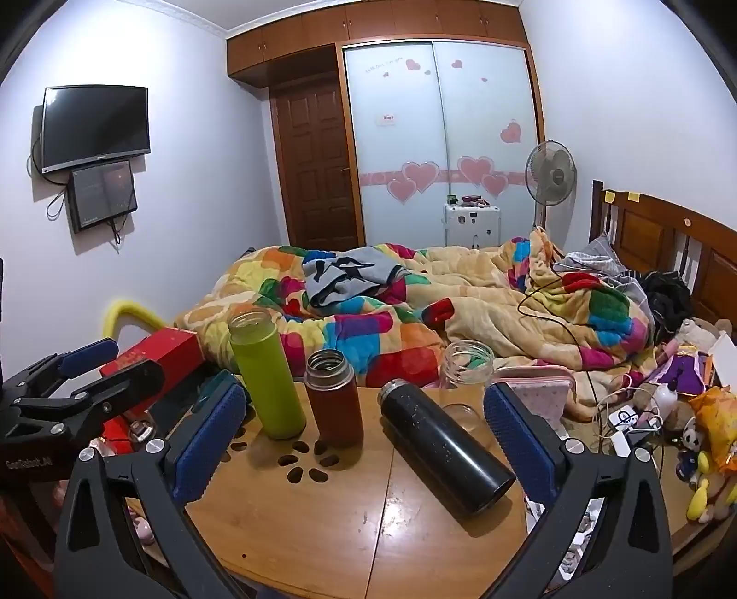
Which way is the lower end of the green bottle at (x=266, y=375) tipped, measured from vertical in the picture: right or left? right
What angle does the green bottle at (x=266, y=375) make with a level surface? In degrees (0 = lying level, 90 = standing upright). 88°
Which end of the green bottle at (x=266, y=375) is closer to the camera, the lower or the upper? the upper end
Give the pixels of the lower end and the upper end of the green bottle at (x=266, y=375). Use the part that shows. (x=288, y=438) and (x=248, y=311)
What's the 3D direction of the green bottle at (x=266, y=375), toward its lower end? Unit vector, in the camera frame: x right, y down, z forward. x=0.09, y=0.93, z=0.35
